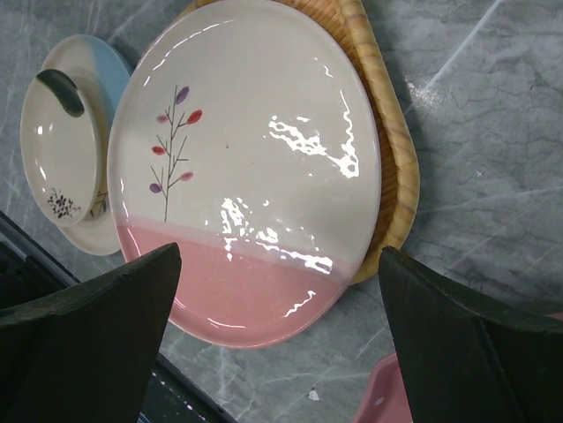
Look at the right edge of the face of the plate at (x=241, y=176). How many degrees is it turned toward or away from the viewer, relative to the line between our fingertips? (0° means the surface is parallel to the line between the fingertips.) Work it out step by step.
Normal (right, down, forward): (-0.54, 0.06, -0.84)
Line between the fingertips: (1.00, 0.00, -0.03)
Result: Toward the viewer by 30 degrees
